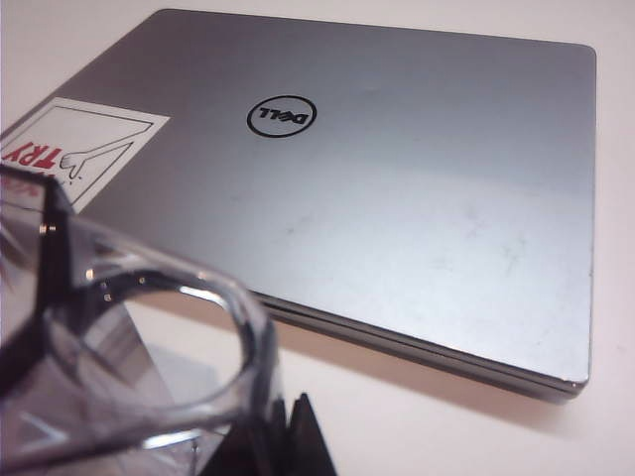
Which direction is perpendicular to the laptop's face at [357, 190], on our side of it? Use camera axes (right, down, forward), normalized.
[-0.10, -0.64, -0.76]
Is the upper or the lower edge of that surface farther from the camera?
Upper.
